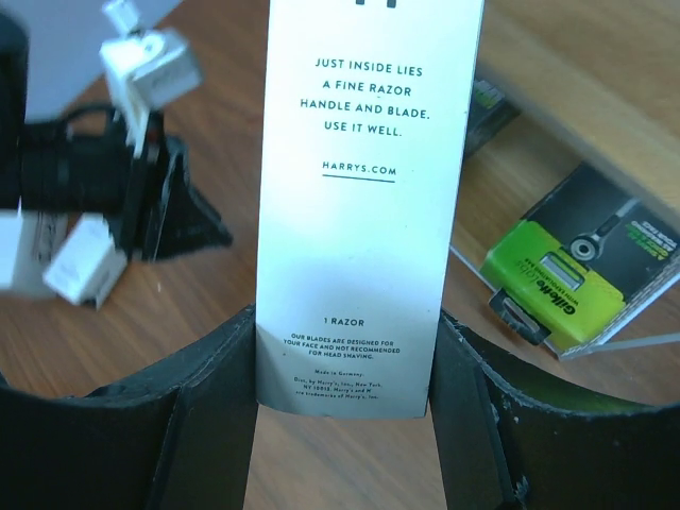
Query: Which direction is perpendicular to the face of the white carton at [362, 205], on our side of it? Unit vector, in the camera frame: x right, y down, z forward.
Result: x=-0.01, y=0.16, z=-0.99
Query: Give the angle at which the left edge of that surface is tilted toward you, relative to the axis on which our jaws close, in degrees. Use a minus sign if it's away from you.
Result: 0
